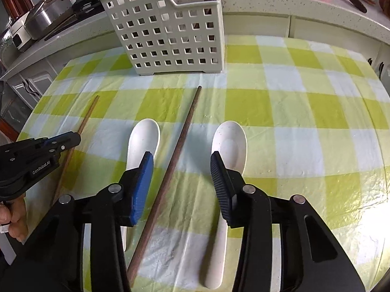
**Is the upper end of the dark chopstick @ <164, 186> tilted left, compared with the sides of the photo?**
No

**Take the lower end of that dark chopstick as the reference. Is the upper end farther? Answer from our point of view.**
Yes

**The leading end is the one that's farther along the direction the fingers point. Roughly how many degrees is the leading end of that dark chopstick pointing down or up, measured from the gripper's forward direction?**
Up by 40 degrees

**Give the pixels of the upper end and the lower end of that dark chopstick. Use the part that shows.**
<200, 85> and <127, 283>

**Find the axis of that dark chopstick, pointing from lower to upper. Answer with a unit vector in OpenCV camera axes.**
(0.27, -0.87, 0.42)

